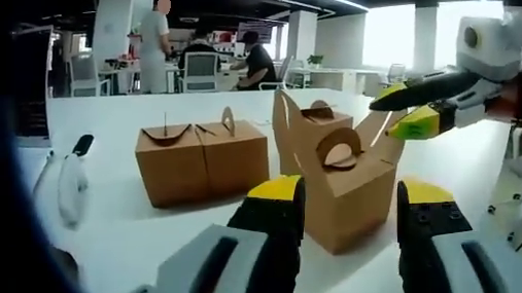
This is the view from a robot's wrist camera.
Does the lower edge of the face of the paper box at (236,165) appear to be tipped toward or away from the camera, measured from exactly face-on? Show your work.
Normal (right, down, forward): [0.40, 0.35, -0.85]
Result: Away
